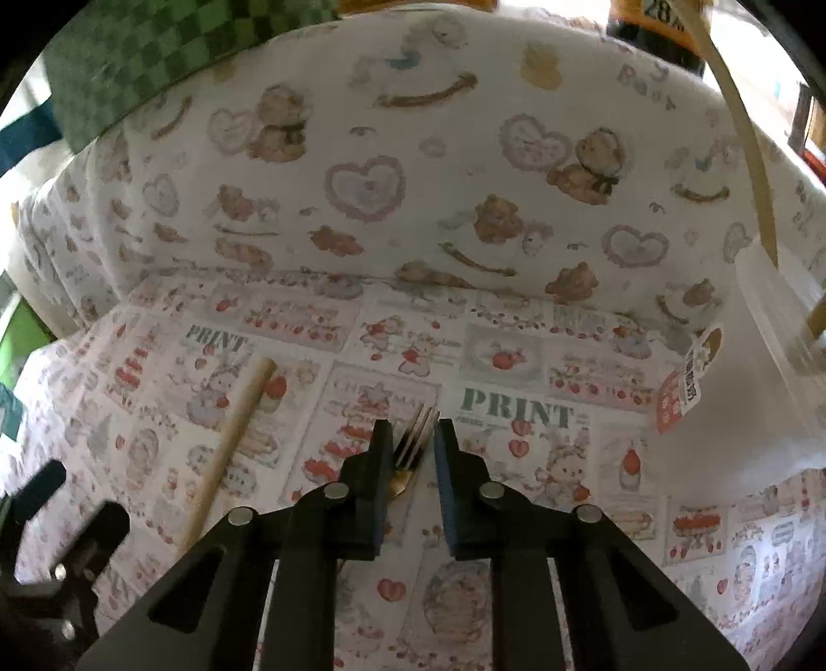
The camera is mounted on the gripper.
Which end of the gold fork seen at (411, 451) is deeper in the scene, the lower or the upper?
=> the upper end
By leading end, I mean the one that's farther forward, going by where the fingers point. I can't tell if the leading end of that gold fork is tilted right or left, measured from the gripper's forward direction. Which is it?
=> right
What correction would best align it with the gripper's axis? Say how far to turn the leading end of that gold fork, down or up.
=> turn it 39° down
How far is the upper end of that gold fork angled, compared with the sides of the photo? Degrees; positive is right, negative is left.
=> 23
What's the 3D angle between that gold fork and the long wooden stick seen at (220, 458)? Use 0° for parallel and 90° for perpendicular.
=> 7°
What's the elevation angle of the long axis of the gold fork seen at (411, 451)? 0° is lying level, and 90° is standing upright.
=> 2°
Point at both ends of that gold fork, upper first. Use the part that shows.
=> (430, 404) and (391, 497)
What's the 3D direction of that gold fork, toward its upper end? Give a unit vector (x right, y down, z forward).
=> [0.36, -0.73, 0.58]
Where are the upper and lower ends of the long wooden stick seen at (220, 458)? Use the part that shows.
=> (268, 357) and (185, 561)
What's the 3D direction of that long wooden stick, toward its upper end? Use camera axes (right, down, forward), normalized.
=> [0.24, -0.78, 0.58]
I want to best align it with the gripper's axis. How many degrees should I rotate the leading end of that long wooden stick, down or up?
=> turn it 41° down
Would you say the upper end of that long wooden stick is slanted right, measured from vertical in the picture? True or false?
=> true
